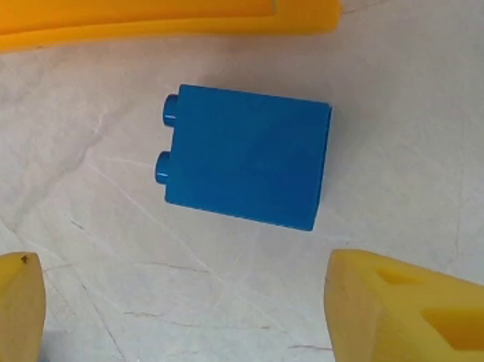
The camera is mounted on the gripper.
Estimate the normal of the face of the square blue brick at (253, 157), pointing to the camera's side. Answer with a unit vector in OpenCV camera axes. (-0.18, 0.14, -0.97)
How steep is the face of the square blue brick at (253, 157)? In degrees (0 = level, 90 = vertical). 0°.
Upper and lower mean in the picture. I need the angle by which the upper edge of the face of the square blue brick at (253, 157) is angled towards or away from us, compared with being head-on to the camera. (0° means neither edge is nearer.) Towards us by 6°.
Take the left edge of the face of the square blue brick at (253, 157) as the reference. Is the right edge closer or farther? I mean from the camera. Closer.
